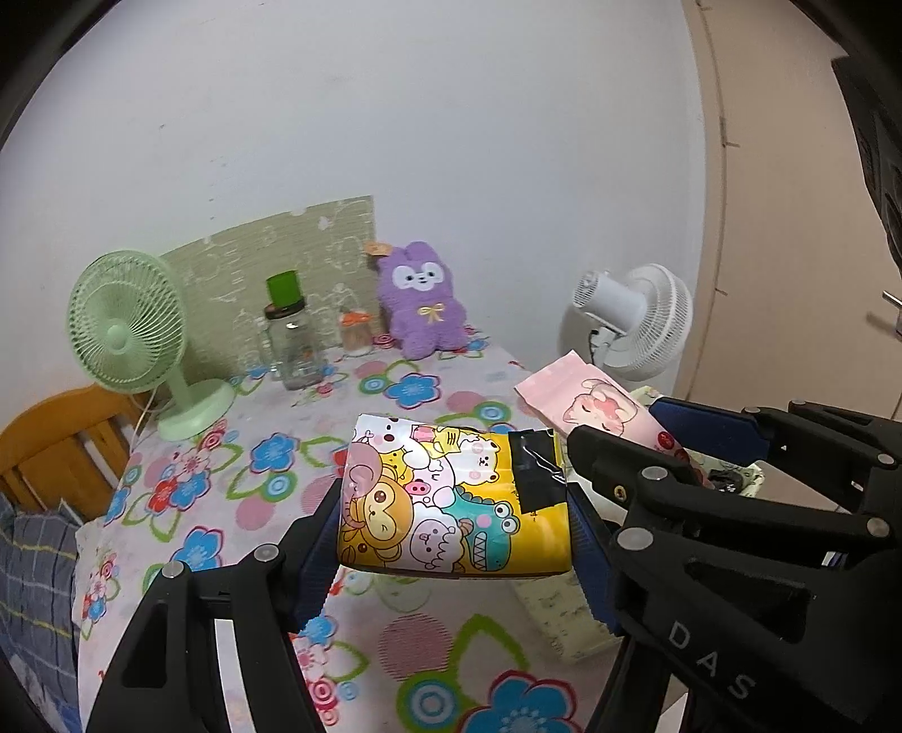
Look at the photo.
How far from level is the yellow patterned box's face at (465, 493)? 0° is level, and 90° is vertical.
22°.
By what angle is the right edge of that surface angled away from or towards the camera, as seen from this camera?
7° away.
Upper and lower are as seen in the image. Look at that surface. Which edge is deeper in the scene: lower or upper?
Upper.
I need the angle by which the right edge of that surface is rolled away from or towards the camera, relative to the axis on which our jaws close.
5° away.
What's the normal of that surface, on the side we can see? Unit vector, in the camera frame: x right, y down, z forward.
[0.09, -0.64, -0.76]
